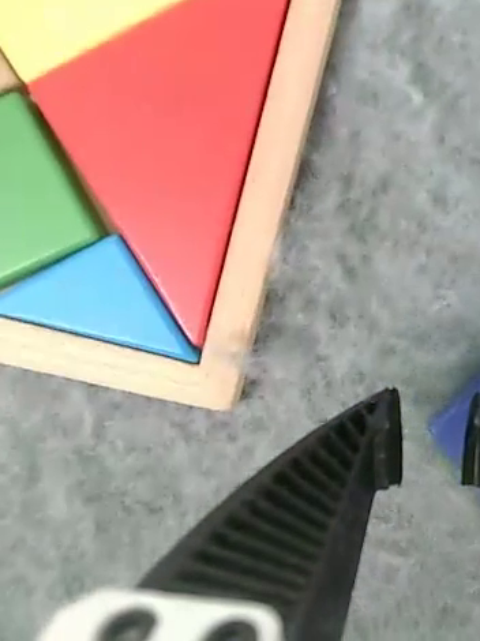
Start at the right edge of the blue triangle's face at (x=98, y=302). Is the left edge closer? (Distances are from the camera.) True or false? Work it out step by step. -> Normal (right, down, forward): [-0.20, 0.10, -0.97]
Result: False
